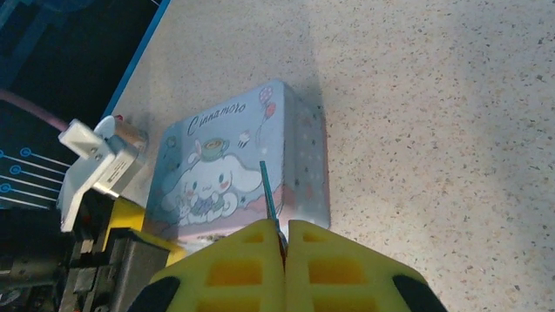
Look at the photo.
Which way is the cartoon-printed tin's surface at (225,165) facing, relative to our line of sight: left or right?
Left.
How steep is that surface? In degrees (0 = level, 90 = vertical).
1°.
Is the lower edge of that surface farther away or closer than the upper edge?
Closer.
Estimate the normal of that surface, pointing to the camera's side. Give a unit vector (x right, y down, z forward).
(-0.60, -0.34, -0.73)
